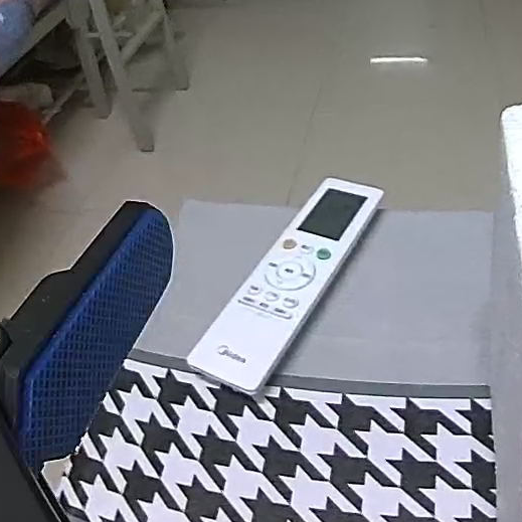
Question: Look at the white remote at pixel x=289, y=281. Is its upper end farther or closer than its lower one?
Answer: farther

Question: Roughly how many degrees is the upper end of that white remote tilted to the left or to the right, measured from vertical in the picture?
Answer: 35° right

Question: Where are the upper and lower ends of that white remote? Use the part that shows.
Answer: x=362, y=176 and x=215, y=384

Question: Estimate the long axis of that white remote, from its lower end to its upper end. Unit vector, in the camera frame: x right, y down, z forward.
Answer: [0.52, -0.67, 0.53]

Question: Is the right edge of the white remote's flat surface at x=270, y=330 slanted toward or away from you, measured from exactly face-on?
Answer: toward

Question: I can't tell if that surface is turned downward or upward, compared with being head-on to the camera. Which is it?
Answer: up

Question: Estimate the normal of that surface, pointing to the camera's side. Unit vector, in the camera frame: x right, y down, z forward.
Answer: [-0.17, -0.68, -0.71]

